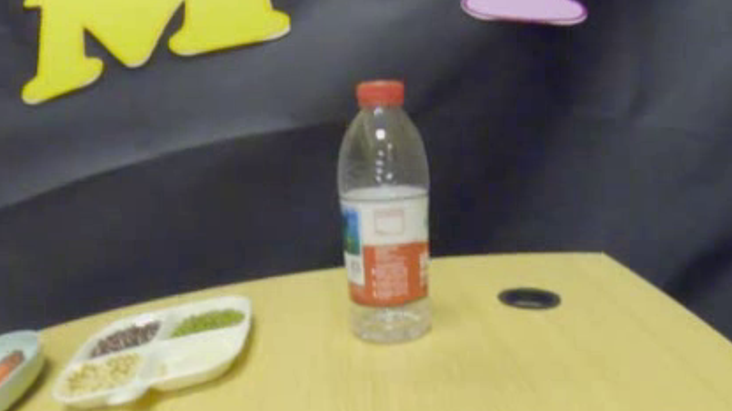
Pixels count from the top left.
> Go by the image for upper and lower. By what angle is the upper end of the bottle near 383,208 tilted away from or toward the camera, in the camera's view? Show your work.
Ends: upper 381,80; lower 389,342
Axis, lower to upper (right, down, forward): [-0.05, -1.00, -0.05]
Result: toward by 4°
